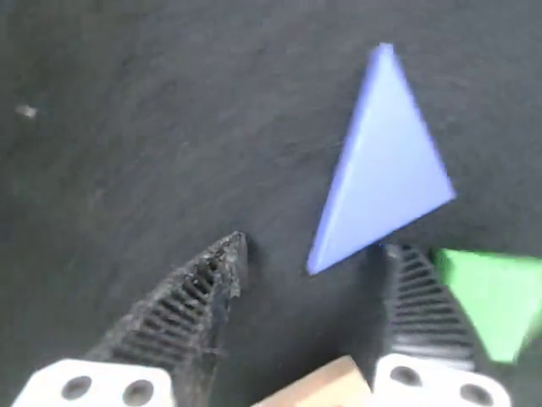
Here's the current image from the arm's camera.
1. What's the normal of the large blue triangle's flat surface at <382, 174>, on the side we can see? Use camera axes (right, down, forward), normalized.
x=0.16, y=0.21, z=-0.96
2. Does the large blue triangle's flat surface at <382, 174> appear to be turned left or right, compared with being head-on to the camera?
Right.
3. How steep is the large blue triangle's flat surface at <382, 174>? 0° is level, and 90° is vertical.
2 deg.
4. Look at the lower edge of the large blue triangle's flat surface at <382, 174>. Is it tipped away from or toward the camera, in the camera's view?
Away from the camera.
